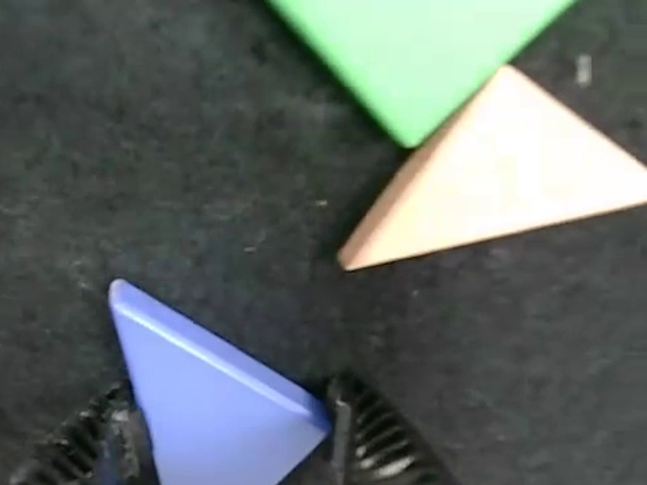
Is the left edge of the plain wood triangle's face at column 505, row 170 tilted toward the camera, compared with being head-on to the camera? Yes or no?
yes

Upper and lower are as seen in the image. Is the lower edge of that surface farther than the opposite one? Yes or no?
yes

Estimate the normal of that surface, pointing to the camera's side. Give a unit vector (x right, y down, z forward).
x=0.18, y=0.36, z=-0.91

